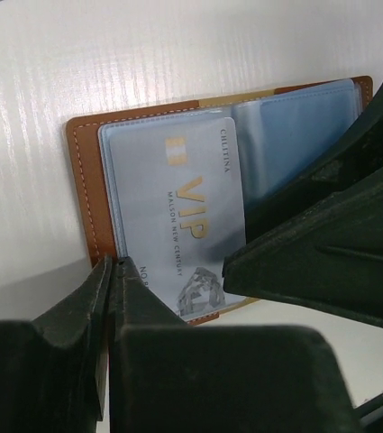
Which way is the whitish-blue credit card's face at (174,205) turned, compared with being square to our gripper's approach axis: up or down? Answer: Up.
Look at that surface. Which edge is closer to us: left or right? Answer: Left.
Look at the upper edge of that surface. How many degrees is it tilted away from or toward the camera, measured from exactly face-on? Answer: 7 degrees toward.
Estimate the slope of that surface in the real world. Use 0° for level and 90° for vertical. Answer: 9 degrees.
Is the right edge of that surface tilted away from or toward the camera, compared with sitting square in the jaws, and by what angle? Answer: 12 degrees away.
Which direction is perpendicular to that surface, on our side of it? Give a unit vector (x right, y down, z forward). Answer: x=0.36, y=0.14, z=-0.92
